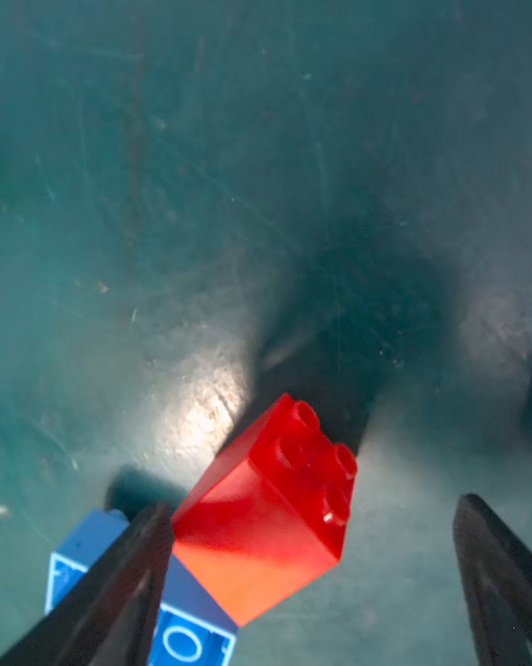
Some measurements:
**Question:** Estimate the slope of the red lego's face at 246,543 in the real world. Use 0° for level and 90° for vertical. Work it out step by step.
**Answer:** Normal (right, down, forward): (-0.29, 0.37, -0.89)
Up: (-0.24, 0.31, -0.92)
Result: 5°

